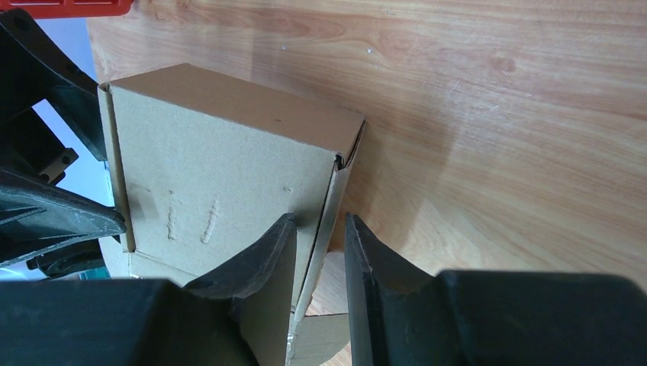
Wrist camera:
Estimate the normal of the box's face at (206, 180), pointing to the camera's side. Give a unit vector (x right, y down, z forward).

[-0.23, 0.46, -0.86]

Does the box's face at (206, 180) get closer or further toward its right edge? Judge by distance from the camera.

Closer.

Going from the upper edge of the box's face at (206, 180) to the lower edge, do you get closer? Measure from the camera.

No.

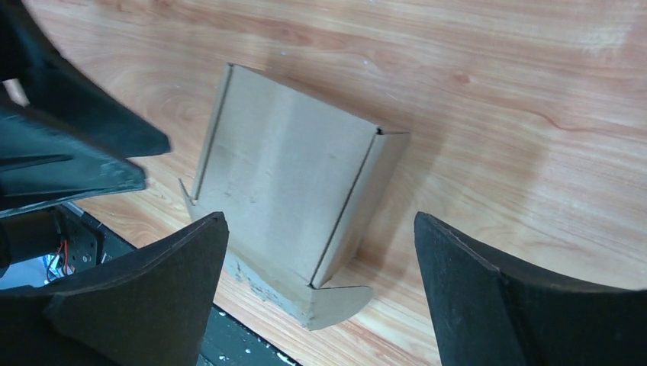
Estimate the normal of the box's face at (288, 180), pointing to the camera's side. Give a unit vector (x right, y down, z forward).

[-0.44, 0.12, -0.89]

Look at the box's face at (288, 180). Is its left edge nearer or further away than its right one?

Further away.

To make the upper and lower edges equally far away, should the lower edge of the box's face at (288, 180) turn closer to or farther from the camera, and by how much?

Turn it 8° closer to the camera.

